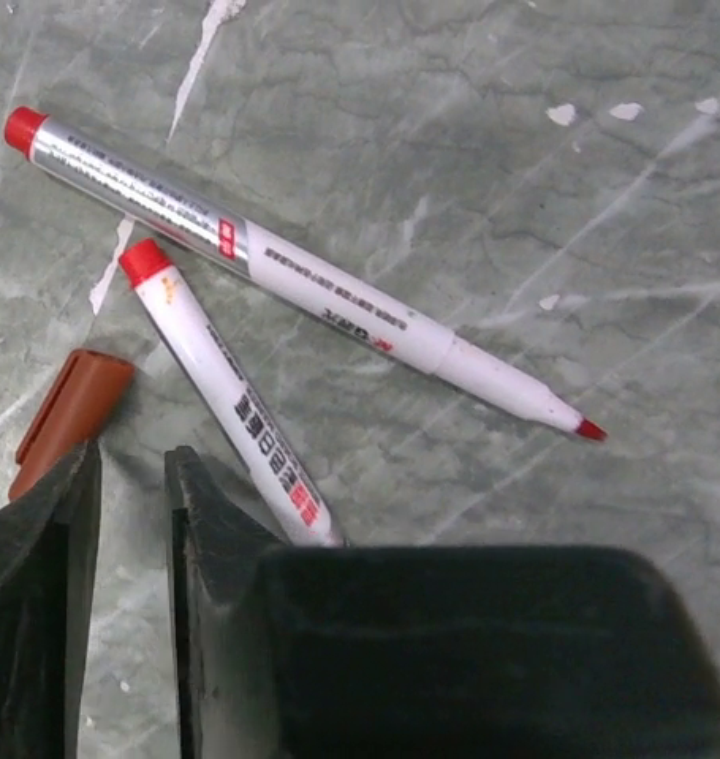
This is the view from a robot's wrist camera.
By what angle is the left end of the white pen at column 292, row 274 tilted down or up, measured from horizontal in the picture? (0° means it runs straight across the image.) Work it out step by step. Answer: Ends: left column 6, row 124; right column 603, row 439
Result: 28° up
